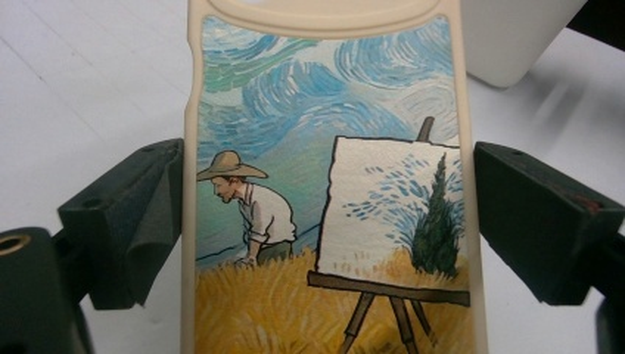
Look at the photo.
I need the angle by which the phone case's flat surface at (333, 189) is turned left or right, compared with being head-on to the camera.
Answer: right by 7 degrees
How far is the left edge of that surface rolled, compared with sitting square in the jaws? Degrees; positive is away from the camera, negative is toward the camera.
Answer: -3
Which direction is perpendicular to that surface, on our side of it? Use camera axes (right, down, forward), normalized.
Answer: x=0.06, y=-0.13, z=-0.99
